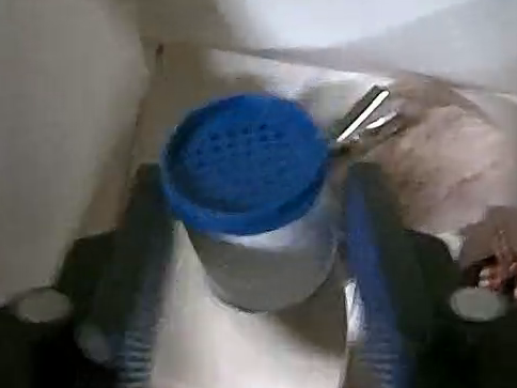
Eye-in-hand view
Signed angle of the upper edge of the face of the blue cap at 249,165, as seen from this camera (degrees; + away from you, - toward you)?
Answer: 38
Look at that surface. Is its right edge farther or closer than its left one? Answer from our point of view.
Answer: closer
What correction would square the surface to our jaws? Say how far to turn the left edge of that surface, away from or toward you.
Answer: turn it 8 deg toward me
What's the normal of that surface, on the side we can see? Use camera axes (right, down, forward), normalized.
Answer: (-0.13, -0.57, -0.81)
